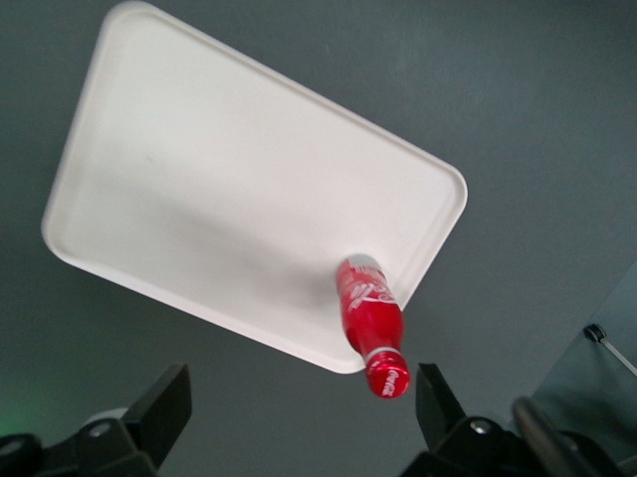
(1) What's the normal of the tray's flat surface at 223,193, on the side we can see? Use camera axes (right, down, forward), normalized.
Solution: x=0.04, y=0.31, z=-0.95
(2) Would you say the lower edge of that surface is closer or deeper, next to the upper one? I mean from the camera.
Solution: Deeper.
